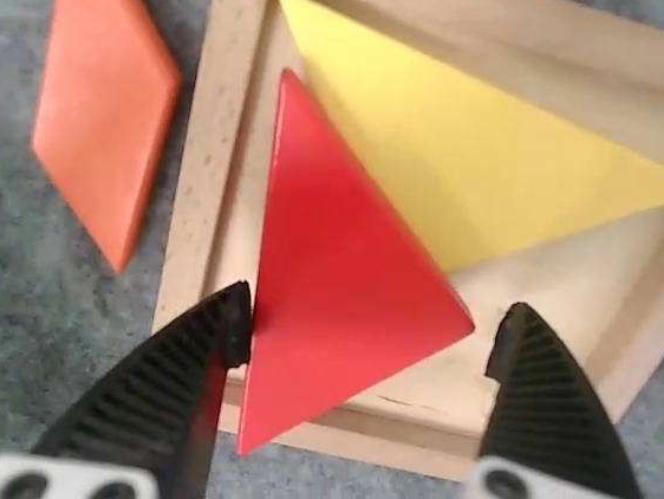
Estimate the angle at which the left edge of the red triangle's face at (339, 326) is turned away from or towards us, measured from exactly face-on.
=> Towards by 2 degrees.
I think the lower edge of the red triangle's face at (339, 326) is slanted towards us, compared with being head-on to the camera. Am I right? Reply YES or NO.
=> NO
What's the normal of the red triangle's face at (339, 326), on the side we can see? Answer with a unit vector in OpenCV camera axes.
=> (0.02, 0.47, -0.88)
